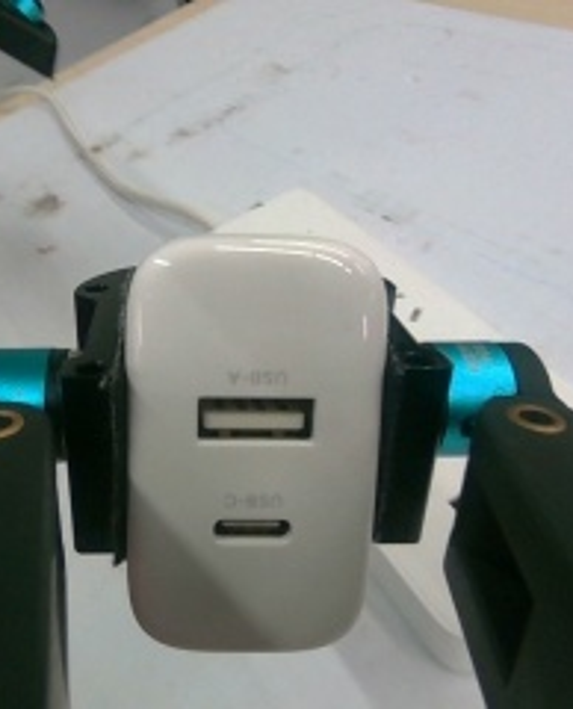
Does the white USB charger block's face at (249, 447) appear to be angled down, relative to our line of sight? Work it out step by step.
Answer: Normal (right, down, forward): (0.13, 0.16, -0.98)
Result: yes
